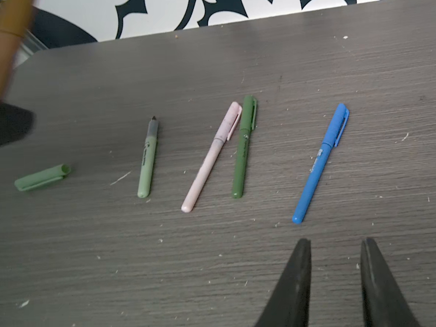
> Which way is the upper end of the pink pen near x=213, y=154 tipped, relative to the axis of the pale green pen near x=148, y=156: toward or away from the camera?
Toward.
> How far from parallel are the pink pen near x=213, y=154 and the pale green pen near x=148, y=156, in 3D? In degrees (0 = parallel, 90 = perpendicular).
31 deg.
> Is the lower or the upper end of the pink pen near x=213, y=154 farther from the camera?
The upper end.
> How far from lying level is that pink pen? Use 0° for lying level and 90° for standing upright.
1 deg.
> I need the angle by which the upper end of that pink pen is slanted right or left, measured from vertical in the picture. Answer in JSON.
{"direction": "right", "degrees": 27}
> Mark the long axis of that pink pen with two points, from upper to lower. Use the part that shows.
x=239, y=103 and x=183, y=211
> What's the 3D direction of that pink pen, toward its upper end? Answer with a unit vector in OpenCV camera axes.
x=0.38, y=-0.85, z=0.36
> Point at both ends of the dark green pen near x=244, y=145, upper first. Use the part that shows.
x=251, y=95 and x=235, y=198
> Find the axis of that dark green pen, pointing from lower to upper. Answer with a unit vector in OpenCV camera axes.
x=0.15, y=-0.84, z=0.52
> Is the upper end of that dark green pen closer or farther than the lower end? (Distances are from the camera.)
Farther.
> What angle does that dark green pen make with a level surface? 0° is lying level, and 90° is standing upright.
1 deg.
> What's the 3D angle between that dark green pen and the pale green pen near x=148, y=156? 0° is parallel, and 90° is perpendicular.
15 deg.
